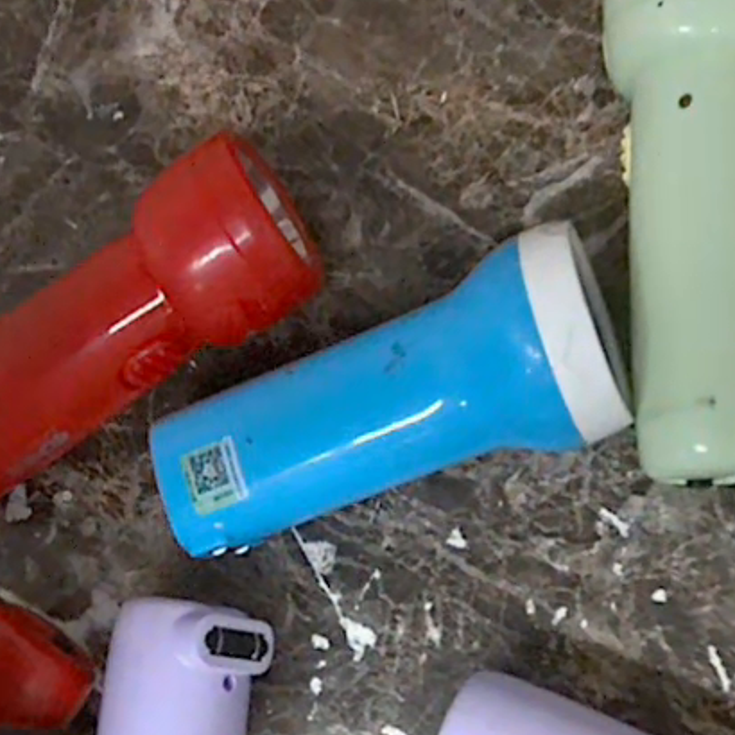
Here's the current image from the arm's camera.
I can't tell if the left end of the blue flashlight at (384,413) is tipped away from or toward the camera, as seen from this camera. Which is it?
away from the camera
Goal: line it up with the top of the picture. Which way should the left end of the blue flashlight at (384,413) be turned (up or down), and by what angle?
turn it up by 23°
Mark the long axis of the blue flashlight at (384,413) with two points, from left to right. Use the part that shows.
(163,504) and (610,319)
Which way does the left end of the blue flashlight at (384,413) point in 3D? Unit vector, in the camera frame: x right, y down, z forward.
[-0.87, 0.35, 0.35]
